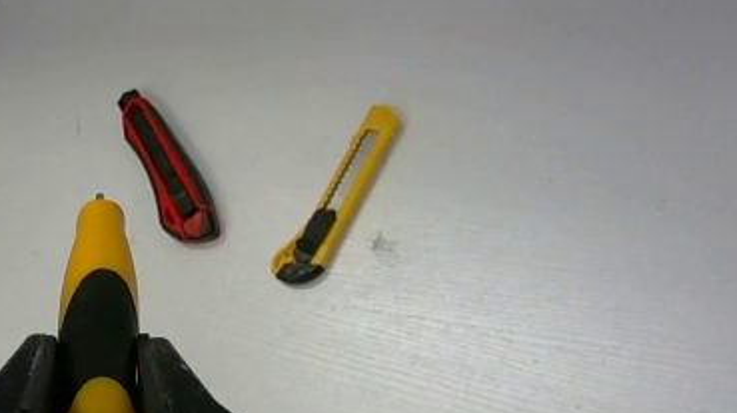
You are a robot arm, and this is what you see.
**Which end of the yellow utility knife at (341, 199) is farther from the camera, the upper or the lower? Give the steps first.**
Ends: upper (393, 109); lower (290, 286)
Axis, lower to upper (right, down, forward): [0.46, -0.85, 0.27]
Result: the upper end

